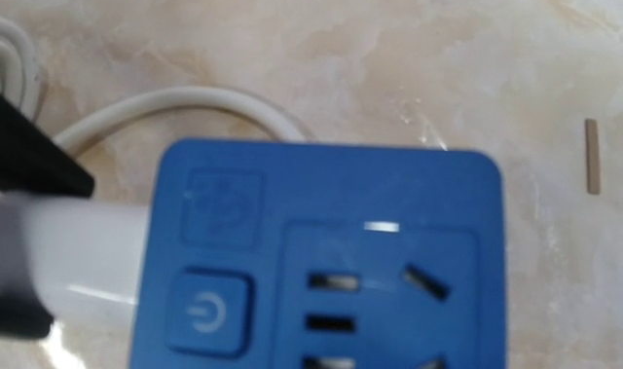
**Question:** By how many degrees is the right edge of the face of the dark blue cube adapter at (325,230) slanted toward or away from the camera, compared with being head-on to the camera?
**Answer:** Toward by 2°

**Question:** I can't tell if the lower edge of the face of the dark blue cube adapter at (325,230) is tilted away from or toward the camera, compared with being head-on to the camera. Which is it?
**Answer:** Toward

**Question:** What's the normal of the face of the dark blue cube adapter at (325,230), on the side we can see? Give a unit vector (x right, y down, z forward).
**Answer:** x=-0.07, y=-0.30, z=-0.95

